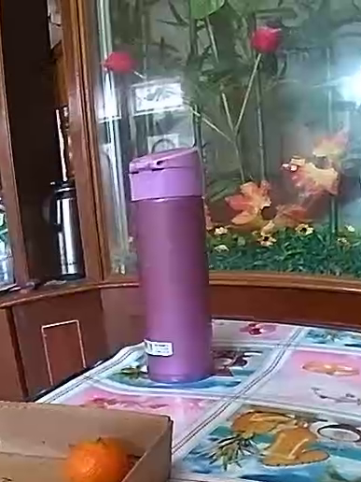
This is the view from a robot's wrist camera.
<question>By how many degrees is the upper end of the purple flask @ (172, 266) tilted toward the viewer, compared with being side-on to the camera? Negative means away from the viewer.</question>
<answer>5</answer>
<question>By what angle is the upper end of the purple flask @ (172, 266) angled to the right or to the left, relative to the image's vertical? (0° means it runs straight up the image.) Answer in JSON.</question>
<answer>{"direction": "left", "degrees": 5}</answer>
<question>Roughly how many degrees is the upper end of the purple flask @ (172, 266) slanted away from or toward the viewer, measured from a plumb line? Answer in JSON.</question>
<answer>{"direction": "none", "degrees": 0}</answer>
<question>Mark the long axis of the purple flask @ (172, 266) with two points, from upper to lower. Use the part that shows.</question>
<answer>(161, 151) and (182, 383)</answer>
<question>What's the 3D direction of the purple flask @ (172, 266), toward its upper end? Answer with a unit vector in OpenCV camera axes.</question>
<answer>[-0.08, -1.00, -0.05]</answer>
